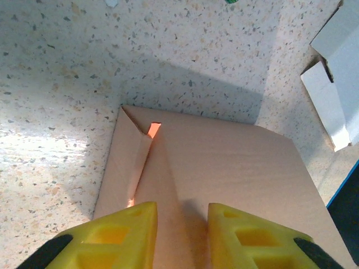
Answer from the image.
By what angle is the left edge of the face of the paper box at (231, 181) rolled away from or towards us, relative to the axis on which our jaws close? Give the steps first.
Normal (right, down, forward): x=0.54, y=-0.58, z=-0.61
Line between the fingertips: x=1.00, y=0.00, z=-0.02
Result: Towards by 33 deg.
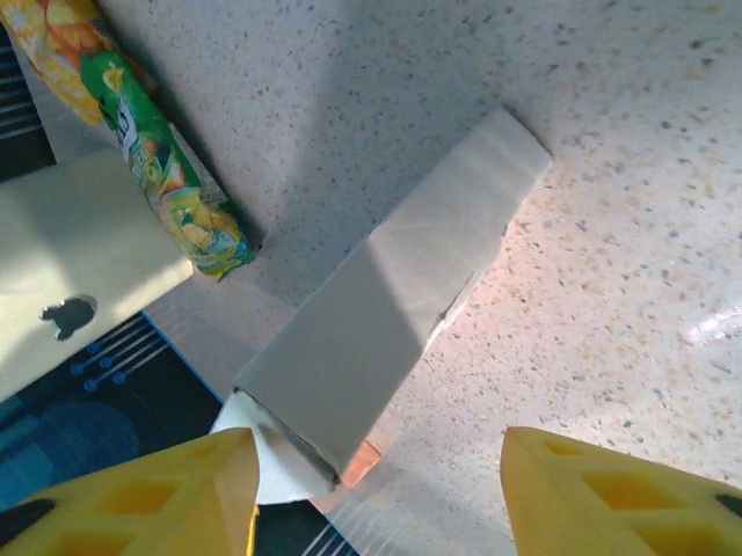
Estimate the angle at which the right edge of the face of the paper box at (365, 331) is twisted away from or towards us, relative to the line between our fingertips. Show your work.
Normal (right, down, forward): x=0.36, y=-0.39, z=-0.85
Line between the fingertips: x=1.00, y=-0.01, z=-0.01
Result: Away by 22 deg.
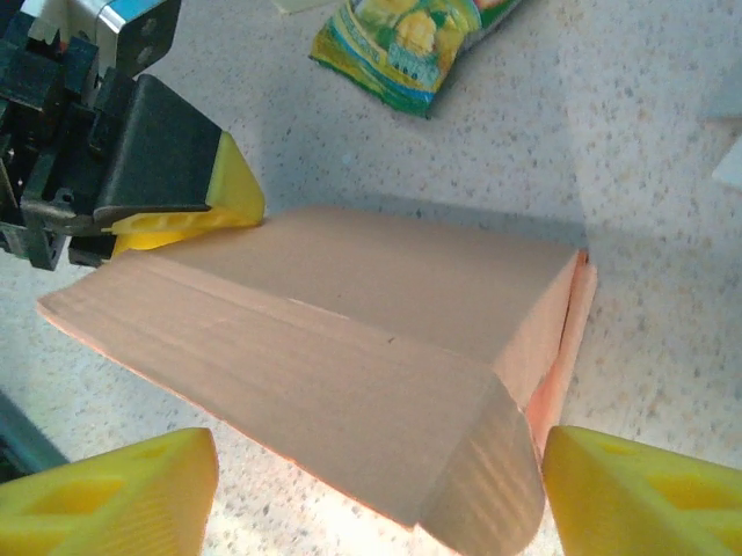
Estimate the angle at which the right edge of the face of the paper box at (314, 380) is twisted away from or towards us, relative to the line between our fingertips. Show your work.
Normal (right, down, forward): x=-0.13, y=-0.83, z=-0.54
Line between the fingertips: x=1.00, y=-0.01, z=-0.01
Result: Towards by 6 deg.
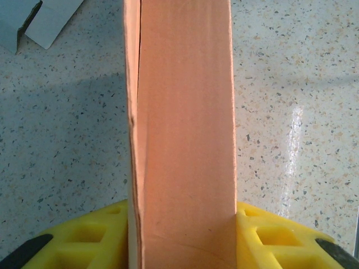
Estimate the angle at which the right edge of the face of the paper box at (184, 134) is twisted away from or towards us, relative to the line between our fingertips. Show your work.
Normal (right, down, forward): x=0.14, y=-0.15, z=-0.98
Line between the fingertips: x=1.00, y=0.00, z=-0.02
Result: Away by 9 deg.
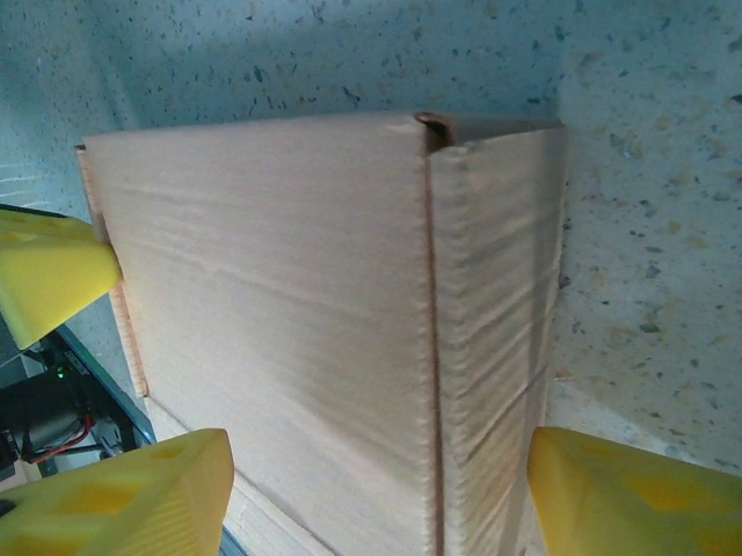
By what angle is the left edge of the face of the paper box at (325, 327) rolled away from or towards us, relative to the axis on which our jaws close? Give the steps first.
Normal (right, down, forward): x=-0.66, y=0.28, z=-0.70
Line between the fingertips: x=1.00, y=-0.01, z=-0.01
Result: Away by 41 deg.
